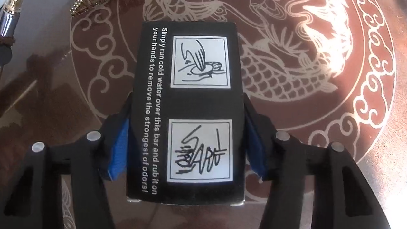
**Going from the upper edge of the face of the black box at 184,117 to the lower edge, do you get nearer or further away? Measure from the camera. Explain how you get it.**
Normal (right, down, forward): (0.06, -0.16, -0.99)
Result: nearer

